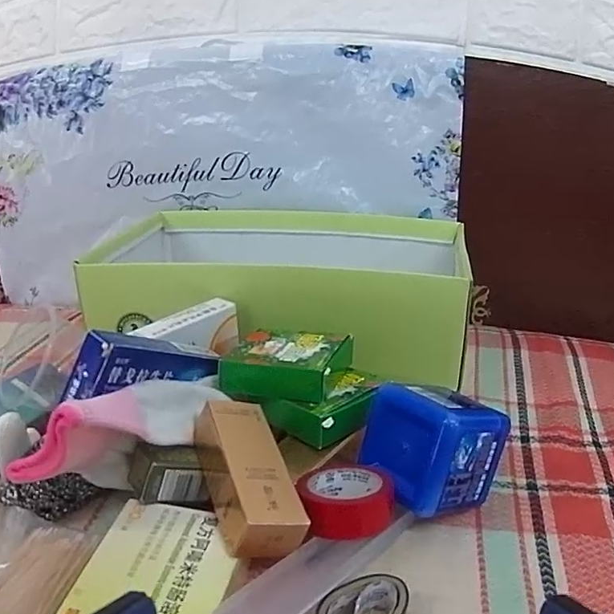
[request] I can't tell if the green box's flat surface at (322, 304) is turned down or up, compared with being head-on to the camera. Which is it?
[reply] Down
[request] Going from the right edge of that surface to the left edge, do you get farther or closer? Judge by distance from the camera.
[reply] Farther
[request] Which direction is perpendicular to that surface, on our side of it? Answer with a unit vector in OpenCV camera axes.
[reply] [-0.20, 0.37, -0.91]
